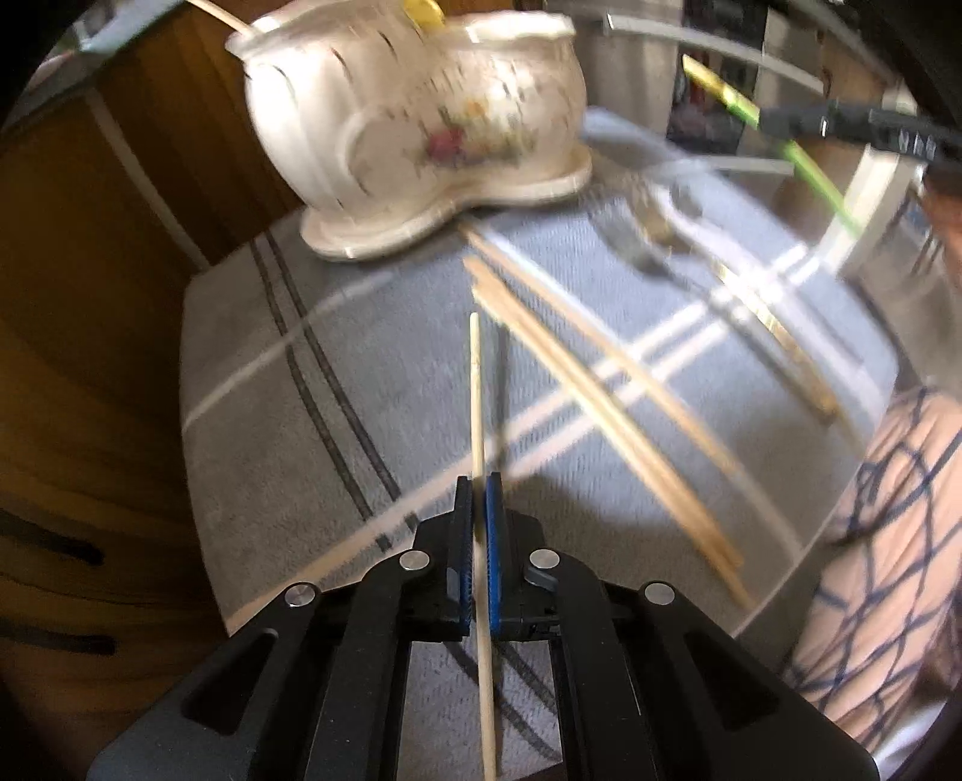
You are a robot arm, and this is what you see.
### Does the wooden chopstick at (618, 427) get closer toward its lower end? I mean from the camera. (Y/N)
Y

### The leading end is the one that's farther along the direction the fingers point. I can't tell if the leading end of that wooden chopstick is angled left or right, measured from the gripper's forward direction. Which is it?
left

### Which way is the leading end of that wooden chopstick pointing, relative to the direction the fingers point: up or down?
up

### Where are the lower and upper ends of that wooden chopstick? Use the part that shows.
(755, 603) and (461, 263)

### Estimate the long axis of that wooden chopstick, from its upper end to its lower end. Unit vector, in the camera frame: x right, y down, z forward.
[0.56, 0.71, -0.42]

